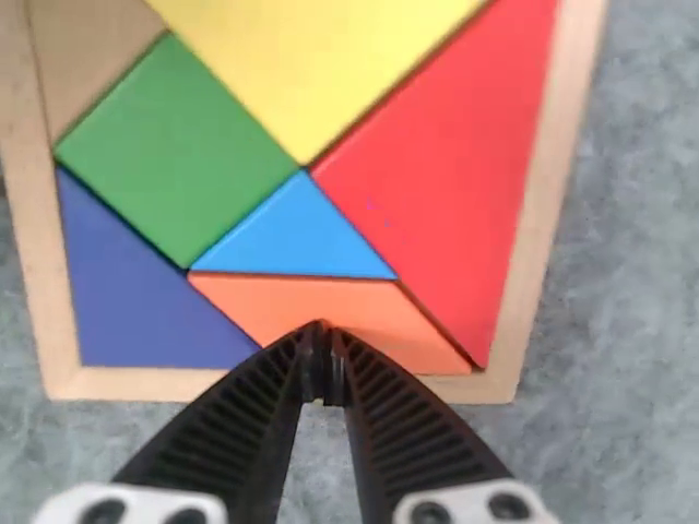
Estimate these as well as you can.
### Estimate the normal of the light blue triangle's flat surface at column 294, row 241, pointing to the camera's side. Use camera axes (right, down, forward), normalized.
(0.08, 0.38, -0.92)

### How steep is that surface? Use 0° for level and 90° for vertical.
5 degrees

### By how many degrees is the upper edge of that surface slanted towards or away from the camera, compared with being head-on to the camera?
towards the camera by 20 degrees

